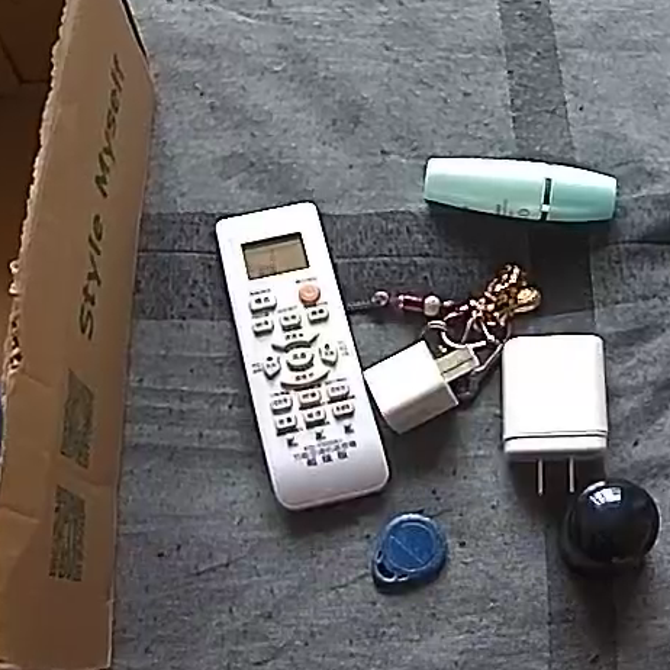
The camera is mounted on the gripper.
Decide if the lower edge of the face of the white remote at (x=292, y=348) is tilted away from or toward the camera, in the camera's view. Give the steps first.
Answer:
Normal (right, down, forward): [-0.02, -0.35, -0.94]
Result: toward
